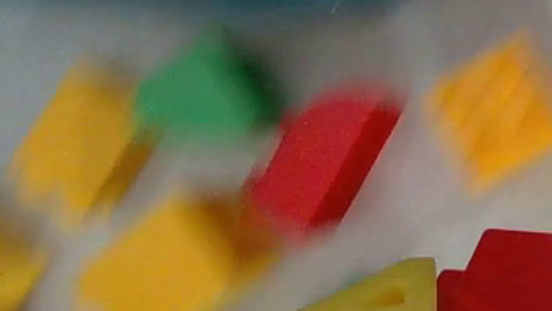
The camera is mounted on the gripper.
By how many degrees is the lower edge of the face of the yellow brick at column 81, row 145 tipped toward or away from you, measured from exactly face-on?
toward by 4°
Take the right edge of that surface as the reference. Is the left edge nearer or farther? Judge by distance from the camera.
farther
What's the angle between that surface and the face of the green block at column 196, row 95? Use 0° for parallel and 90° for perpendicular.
1°
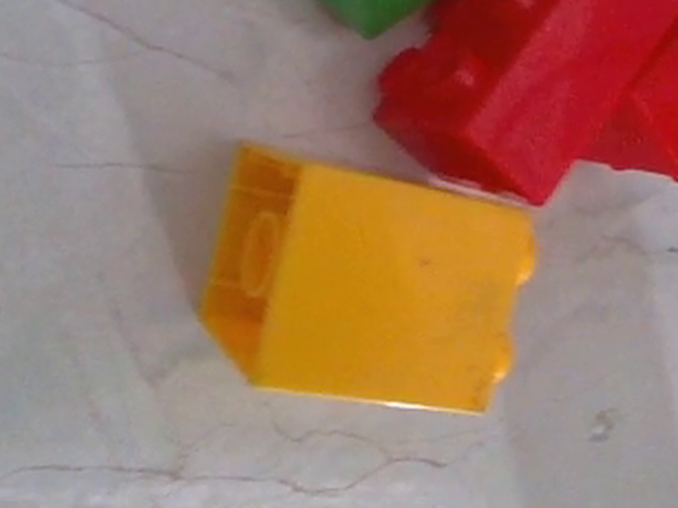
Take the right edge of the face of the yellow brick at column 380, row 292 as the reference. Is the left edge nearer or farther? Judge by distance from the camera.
nearer
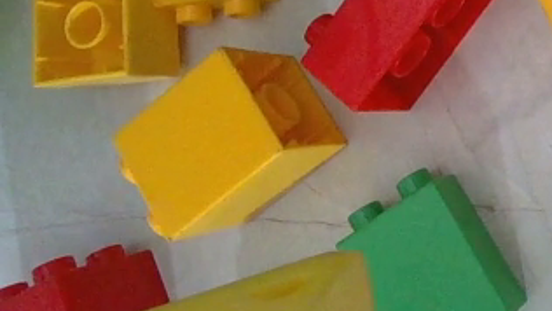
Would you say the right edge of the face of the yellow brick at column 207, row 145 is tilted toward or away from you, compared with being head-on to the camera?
toward
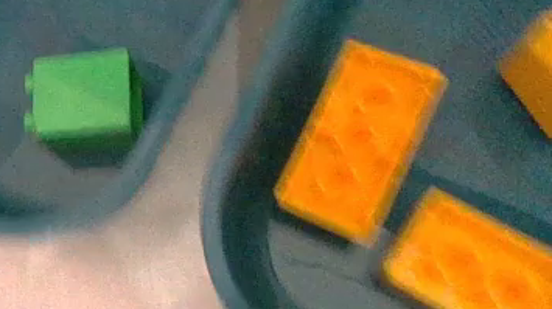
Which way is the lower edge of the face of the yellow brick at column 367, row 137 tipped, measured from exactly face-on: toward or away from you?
toward
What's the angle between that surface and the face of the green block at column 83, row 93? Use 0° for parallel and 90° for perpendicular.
1°
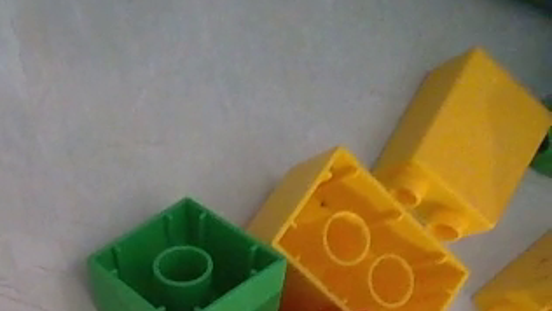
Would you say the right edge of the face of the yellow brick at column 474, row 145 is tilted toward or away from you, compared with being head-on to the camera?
away
